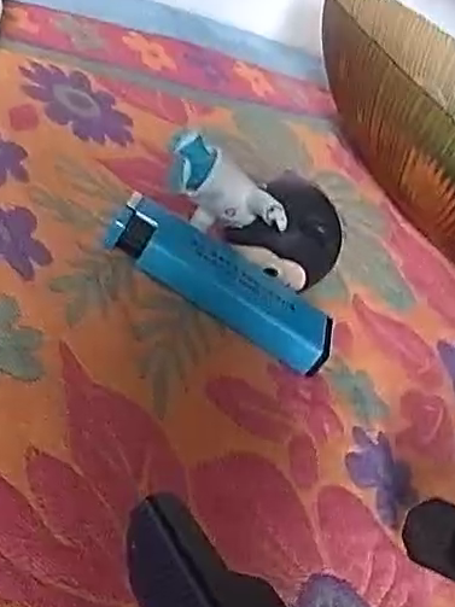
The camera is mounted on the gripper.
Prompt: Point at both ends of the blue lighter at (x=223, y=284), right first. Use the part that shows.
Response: (x=328, y=357) and (x=116, y=215)

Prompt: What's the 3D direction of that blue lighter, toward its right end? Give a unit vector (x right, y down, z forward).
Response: [0.83, 0.54, 0.15]

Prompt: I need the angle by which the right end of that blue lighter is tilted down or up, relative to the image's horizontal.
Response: 34° down

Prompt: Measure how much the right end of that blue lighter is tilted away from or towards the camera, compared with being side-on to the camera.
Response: 8° away

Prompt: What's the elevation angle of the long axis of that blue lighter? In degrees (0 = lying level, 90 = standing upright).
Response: 1°

